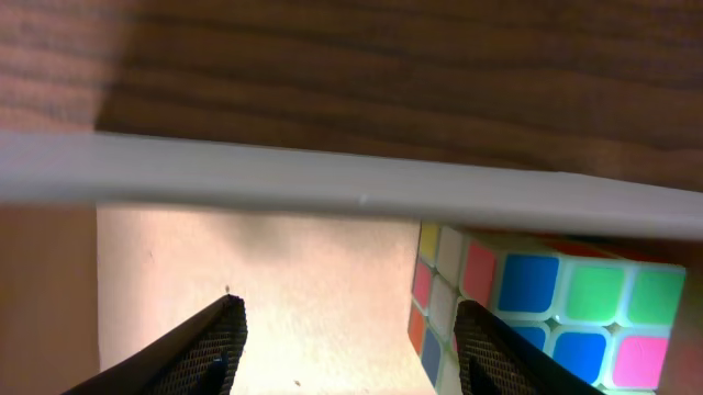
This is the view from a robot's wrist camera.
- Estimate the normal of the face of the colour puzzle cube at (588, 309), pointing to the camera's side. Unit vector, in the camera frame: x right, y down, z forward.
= x=0.09, y=0.14, z=-0.99
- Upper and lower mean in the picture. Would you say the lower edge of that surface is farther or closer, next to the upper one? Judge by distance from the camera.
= Farther
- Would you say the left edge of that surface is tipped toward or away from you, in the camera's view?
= Toward me
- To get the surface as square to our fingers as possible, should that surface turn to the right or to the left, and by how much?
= Turn it to the left by 5 degrees
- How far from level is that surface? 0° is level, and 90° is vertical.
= 2 degrees
